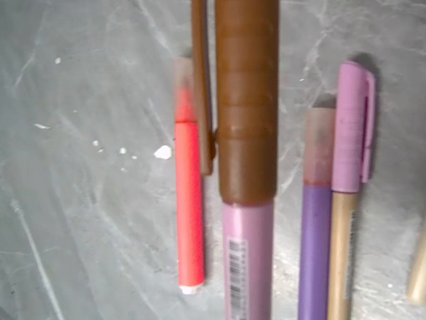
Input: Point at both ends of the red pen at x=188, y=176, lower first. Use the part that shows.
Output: x=193, y=293 and x=183, y=56
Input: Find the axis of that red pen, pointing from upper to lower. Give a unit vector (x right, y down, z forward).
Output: x=0.04, y=1.00, z=0.02
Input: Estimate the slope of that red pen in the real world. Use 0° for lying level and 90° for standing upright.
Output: 0 degrees
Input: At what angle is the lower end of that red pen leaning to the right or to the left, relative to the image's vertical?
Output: right by 2 degrees
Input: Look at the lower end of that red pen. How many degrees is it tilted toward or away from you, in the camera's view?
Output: away by 4 degrees
